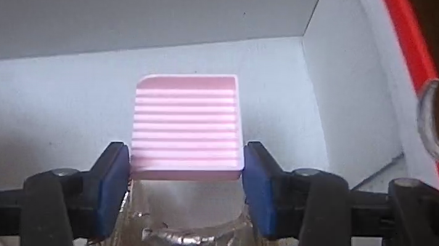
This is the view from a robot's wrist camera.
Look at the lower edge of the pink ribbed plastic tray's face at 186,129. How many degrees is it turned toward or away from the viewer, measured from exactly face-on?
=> 27° toward
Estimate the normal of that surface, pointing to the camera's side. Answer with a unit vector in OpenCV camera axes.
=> (-0.05, -0.46, -0.89)
